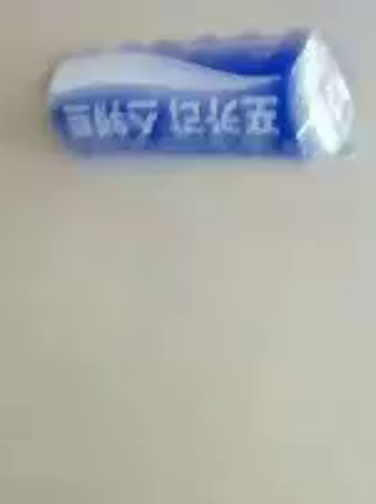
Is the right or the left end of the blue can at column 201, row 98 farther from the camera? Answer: left
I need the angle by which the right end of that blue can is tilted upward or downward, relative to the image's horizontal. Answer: 1° up
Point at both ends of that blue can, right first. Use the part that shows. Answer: column 352, row 101 and column 49, row 106
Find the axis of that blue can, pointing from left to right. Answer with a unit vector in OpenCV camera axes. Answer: [0.81, 0.06, -0.58]
